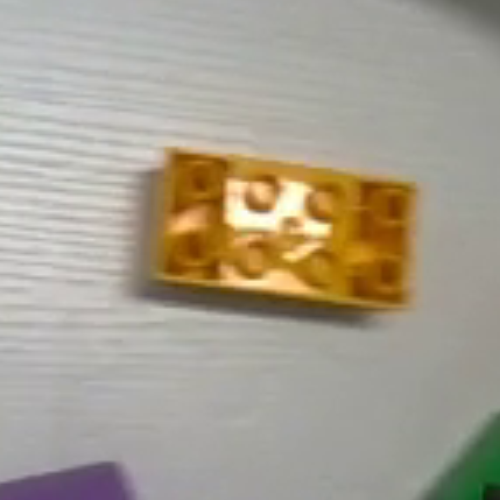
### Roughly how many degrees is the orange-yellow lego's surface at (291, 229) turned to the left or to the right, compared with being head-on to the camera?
19° to the right

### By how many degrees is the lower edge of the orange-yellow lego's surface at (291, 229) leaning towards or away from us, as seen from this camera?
8° towards us

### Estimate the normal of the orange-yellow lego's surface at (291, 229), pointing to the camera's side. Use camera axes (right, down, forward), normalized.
(0.29, -0.11, -0.95)

